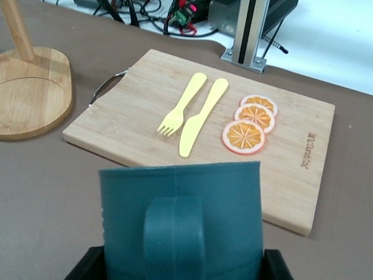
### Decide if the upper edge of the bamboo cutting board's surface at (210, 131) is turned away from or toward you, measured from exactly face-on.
Away.

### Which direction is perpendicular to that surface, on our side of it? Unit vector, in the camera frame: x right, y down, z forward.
x=0.04, y=-0.69, z=-0.72

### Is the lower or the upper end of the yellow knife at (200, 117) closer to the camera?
The lower end.

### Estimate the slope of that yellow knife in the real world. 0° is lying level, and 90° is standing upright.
2°.

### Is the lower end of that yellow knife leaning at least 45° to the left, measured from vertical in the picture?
Nope.

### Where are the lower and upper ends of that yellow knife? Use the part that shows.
(177, 154) and (224, 79)

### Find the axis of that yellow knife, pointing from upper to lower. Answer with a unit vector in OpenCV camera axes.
x=-0.42, y=0.65, z=-0.63

